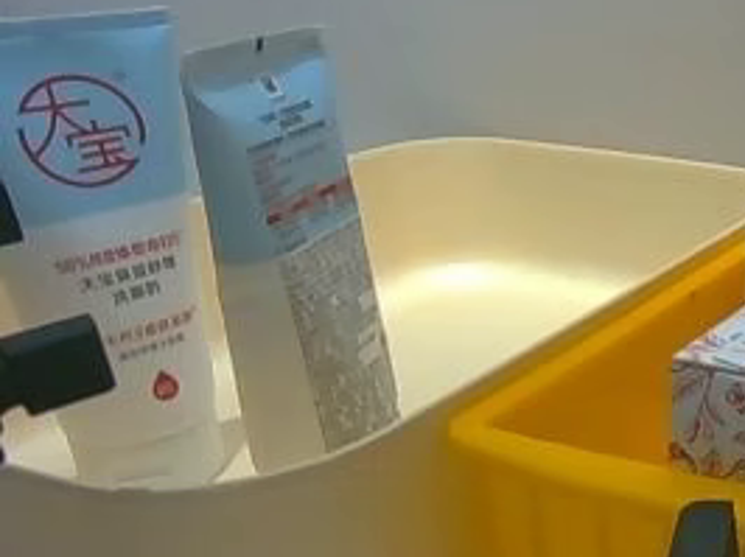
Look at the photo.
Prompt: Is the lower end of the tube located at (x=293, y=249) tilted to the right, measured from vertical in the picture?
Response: yep

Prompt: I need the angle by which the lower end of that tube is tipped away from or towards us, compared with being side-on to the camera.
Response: away from us by 9 deg

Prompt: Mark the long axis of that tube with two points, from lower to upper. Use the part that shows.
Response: (x=332, y=459) and (x=253, y=30)

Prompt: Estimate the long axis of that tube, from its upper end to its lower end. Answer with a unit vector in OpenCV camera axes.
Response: [0.14, 0.97, 0.19]

